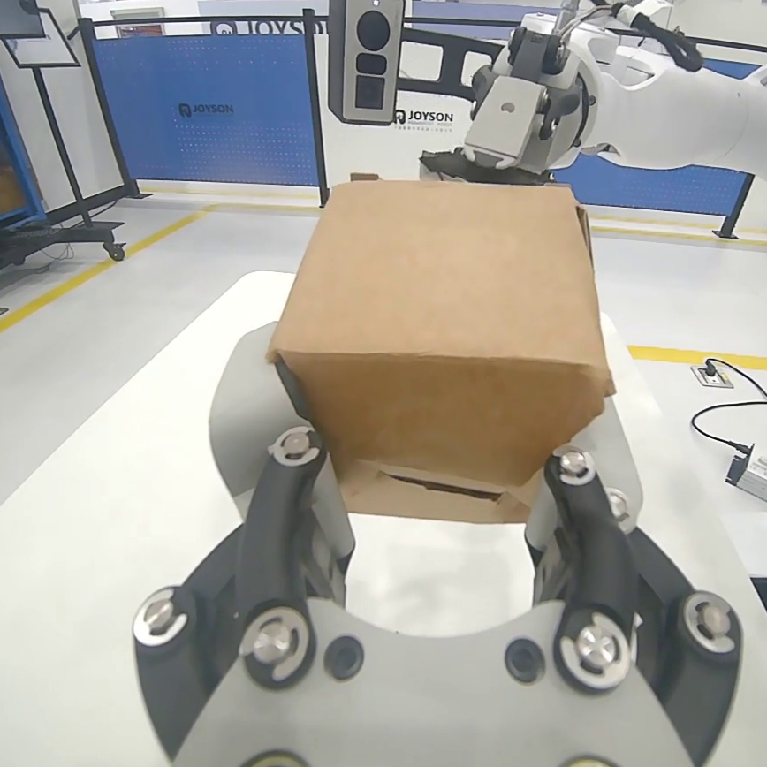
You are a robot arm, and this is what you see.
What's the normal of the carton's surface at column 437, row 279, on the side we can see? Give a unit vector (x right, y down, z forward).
(-0.12, -0.54, -0.83)
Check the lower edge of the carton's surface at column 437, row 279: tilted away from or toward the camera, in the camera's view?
Toward the camera.
